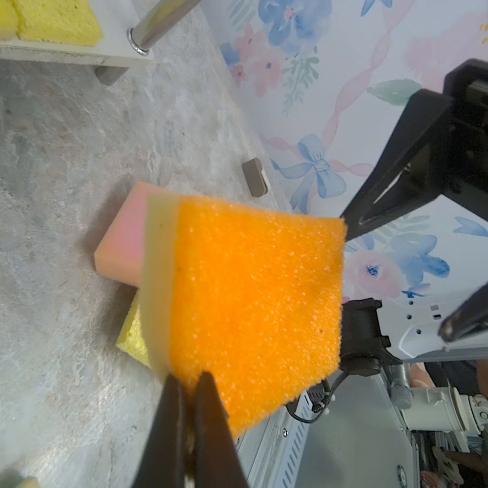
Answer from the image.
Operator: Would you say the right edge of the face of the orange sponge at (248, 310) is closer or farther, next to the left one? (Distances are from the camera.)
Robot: Farther.
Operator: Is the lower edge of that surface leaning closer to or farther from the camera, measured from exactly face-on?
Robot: Farther.
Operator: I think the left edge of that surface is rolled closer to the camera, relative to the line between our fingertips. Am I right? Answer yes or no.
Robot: Yes.
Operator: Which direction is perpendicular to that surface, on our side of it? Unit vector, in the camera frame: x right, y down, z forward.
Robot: x=0.76, y=0.09, z=-0.65
